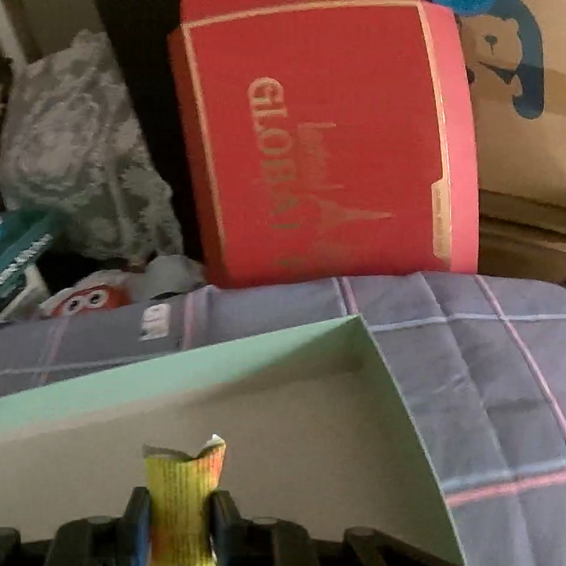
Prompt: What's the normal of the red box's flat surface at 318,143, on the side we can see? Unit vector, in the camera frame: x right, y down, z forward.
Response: (-0.16, 0.30, -0.94)

